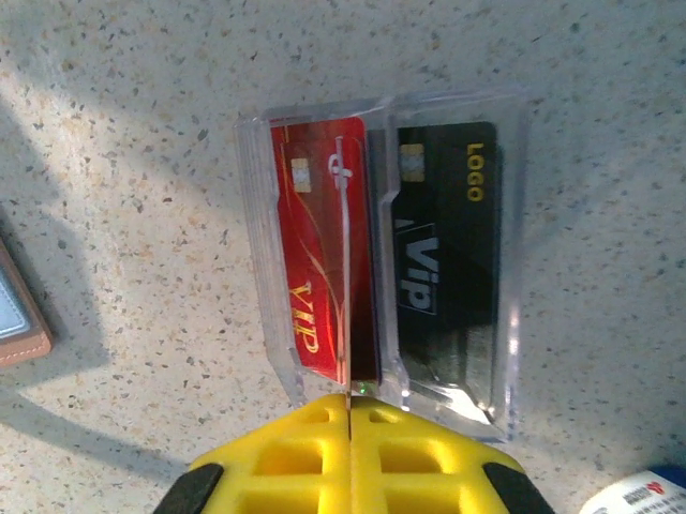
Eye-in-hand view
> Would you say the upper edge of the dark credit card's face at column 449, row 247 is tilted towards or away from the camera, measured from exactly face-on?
towards the camera
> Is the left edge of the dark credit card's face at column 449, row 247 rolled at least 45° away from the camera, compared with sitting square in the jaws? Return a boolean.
false
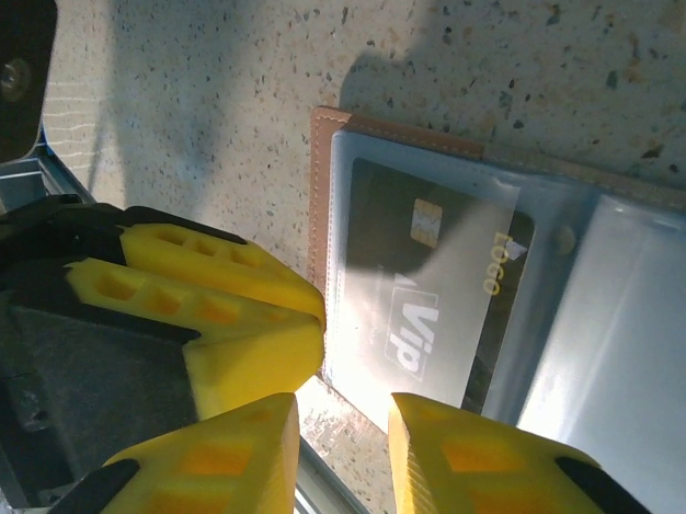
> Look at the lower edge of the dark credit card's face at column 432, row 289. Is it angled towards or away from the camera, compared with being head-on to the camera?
away from the camera
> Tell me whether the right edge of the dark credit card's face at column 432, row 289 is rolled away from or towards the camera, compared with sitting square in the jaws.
towards the camera
